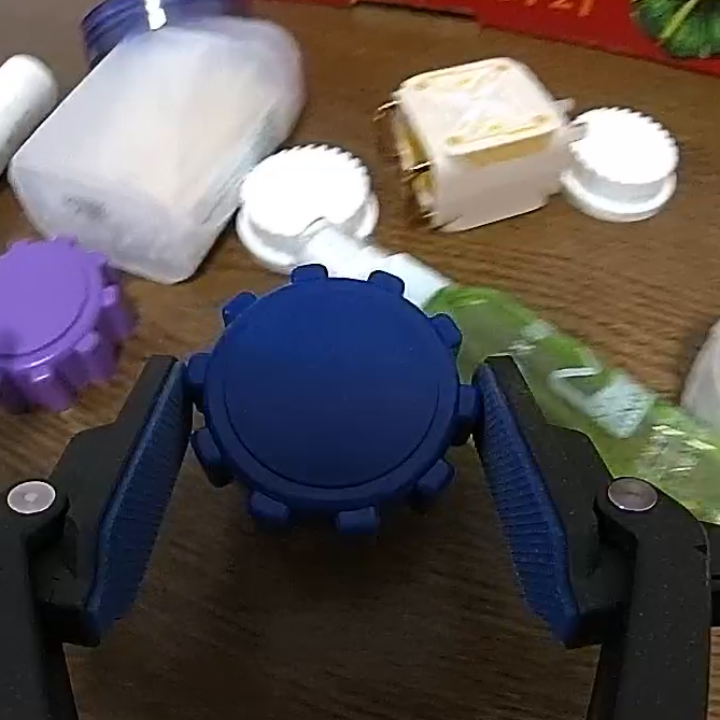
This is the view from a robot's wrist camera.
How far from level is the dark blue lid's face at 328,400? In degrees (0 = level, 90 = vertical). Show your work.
Normal (right, down, forward): [0.05, -0.39, -0.92]
Up: [-0.03, -0.52, -0.86]
Result: 9°

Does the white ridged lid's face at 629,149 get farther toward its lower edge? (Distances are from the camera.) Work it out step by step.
Normal (right, down, forward): [-0.04, -0.45, -0.89]
Result: No

